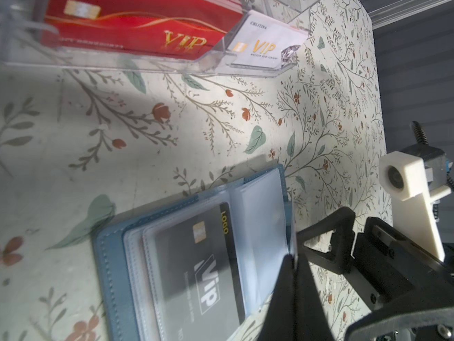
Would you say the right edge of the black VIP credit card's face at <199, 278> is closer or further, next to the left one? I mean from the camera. Further.
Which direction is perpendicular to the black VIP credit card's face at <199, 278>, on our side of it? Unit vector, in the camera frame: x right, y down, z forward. x=0.65, y=0.00, z=-0.76
